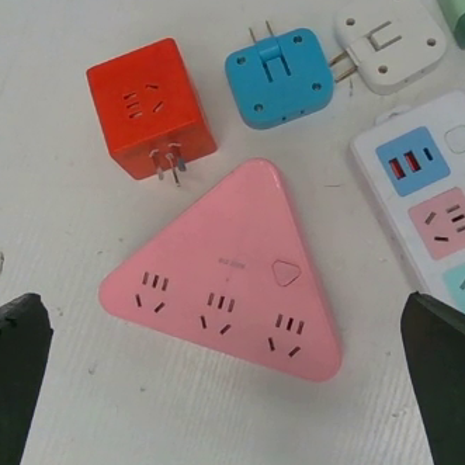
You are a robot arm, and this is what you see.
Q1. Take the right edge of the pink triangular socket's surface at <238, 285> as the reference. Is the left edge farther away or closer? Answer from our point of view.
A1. farther away

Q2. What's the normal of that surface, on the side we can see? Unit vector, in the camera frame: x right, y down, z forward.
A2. x=-0.19, y=0.01, z=-0.98

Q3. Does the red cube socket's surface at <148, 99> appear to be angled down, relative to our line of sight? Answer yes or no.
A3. no

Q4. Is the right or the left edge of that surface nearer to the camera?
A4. right

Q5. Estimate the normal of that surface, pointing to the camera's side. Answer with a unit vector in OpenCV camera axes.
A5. x=-0.10, y=-0.19, z=-0.98

